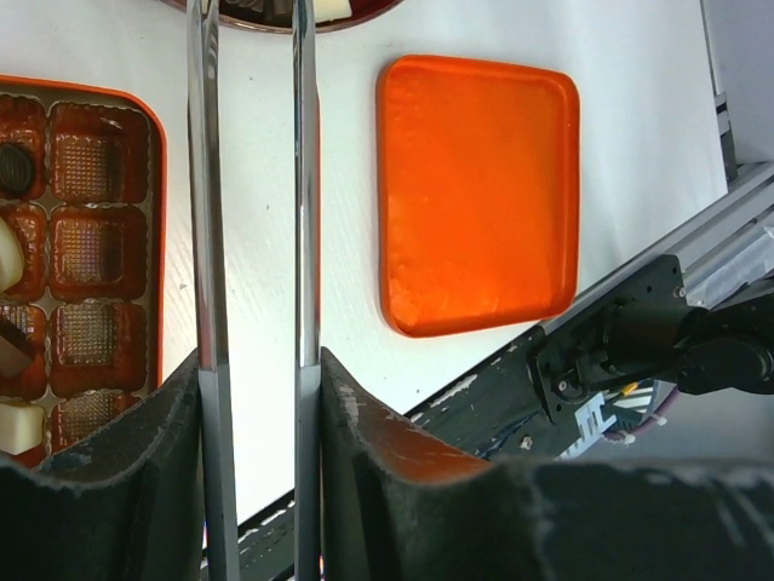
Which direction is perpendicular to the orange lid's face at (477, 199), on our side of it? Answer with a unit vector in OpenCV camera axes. [0.61, 0.07, -0.79]
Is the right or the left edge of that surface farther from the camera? Right.
